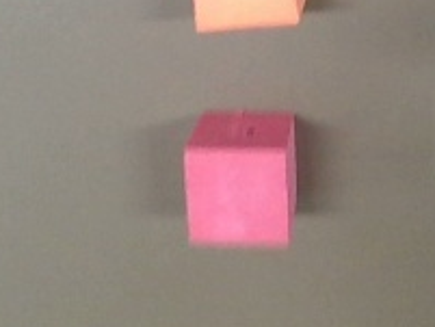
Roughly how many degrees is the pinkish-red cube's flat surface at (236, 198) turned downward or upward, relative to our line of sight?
27 degrees downward
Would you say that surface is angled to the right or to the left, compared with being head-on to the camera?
To the left
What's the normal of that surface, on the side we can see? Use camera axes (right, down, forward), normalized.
x=-0.15, y=0.41, z=-0.90
